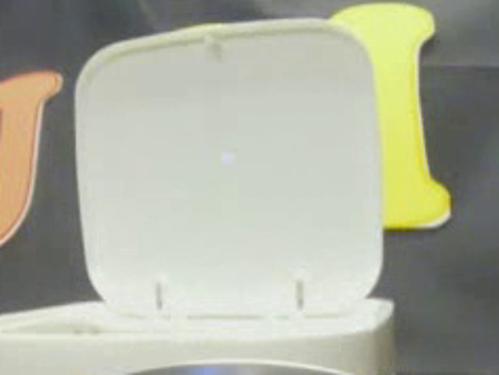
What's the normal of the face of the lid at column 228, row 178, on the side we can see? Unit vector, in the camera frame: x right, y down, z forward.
(-0.27, -0.04, -0.96)

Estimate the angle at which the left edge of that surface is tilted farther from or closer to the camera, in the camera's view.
18 degrees farther

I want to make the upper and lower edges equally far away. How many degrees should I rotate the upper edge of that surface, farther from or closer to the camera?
turn it 4 degrees closer to the camera

